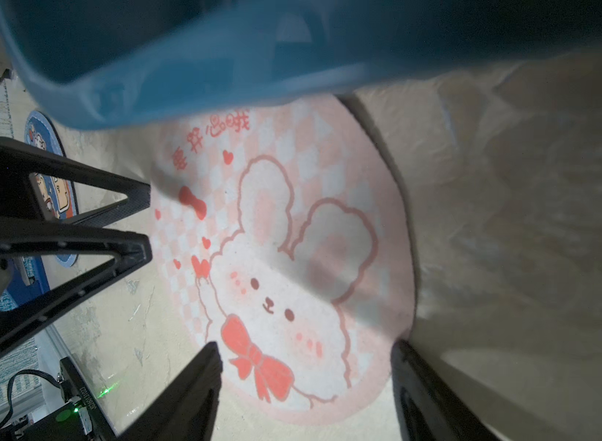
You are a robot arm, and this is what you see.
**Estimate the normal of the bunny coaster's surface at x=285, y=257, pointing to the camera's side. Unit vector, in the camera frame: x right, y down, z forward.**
(-0.54, 0.21, -0.82)

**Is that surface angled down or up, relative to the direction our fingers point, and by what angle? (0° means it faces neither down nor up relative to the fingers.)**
up by 13°

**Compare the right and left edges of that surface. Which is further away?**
the left edge

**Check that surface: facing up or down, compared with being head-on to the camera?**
down

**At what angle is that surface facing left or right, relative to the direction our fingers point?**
left by 32°

